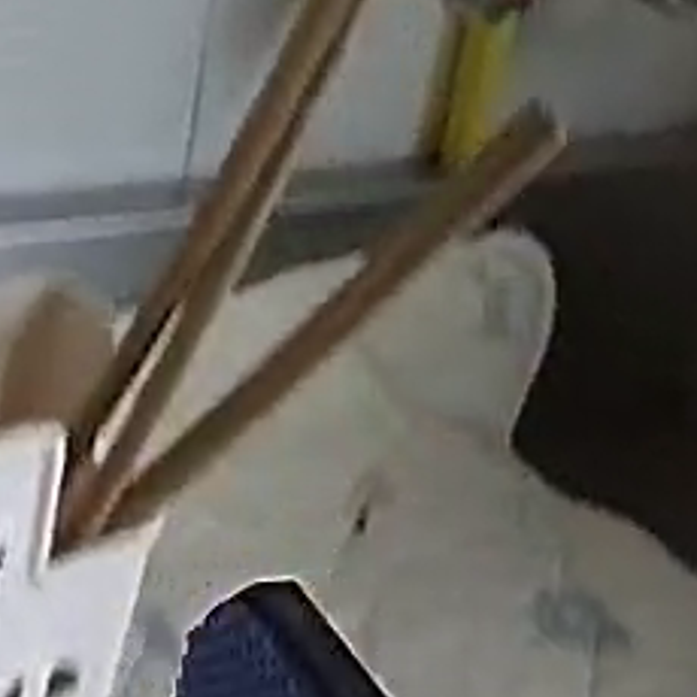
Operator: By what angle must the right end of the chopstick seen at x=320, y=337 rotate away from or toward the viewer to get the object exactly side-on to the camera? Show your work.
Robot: Ends: right x=547, y=114; left x=82, y=548
Axis, left to right (right, down, forward): [0.74, -0.66, -0.16]
Result: Turn it 10 degrees away from the viewer
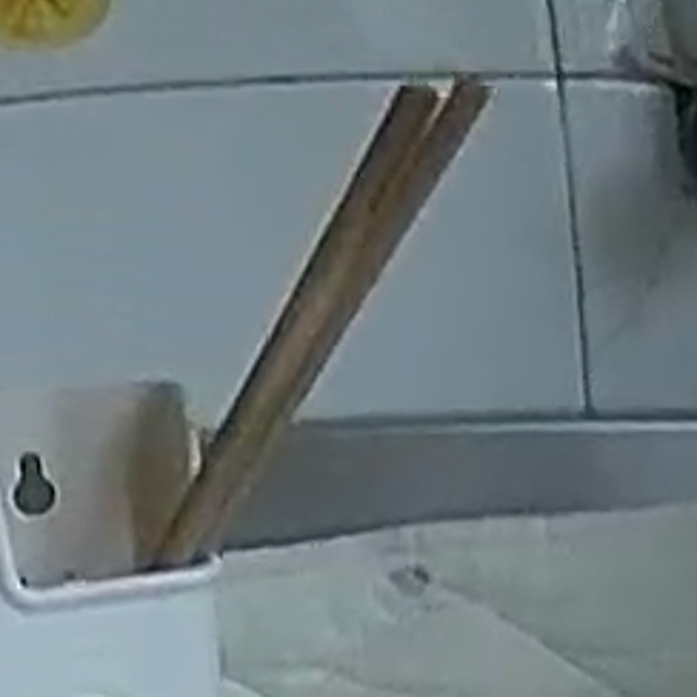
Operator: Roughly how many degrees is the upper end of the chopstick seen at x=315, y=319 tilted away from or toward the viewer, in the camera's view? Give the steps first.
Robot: Ends: upper x=460, y=64; lower x=168, y=577
Axis, lower to upper (right, down, forward): [0.49, -0.82, -0.29]
Result: 17 degrees toward
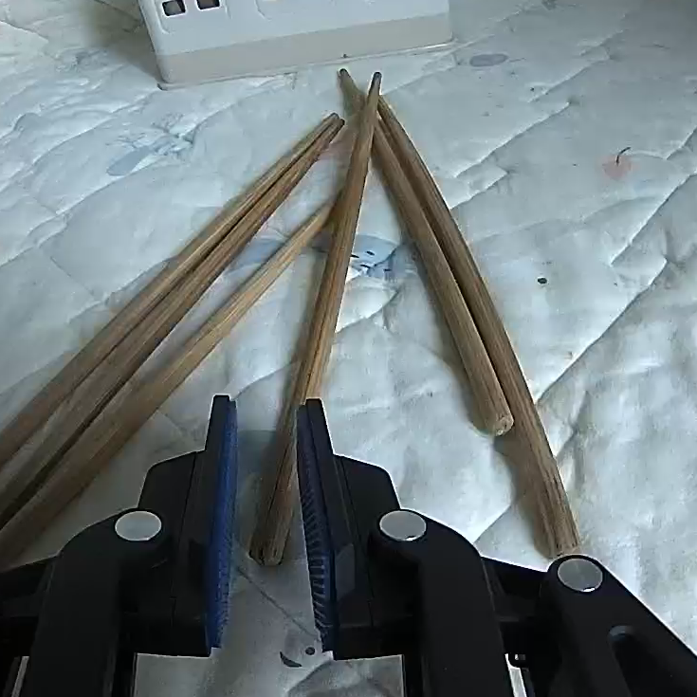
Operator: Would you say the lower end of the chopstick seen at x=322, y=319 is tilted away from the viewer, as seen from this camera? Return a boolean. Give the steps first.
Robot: Ends: lower x=257, y=561; upper x=377, y=74
Axis, upper to lower (right, down, forward): [-0.15, 0.78, -0.61]
Result: False
